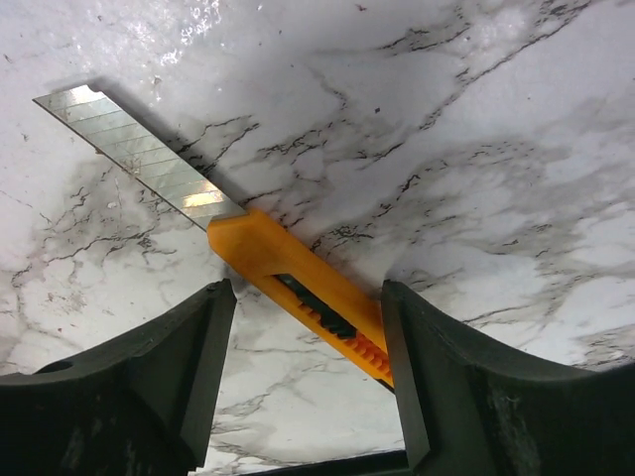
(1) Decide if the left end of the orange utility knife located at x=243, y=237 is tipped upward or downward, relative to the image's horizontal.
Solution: Up
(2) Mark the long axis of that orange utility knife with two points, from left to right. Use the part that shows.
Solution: x=52, y=81 and x=405, y=368
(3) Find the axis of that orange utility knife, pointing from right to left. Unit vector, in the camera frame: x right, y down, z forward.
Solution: [-0.74, -0.63, -0.24]
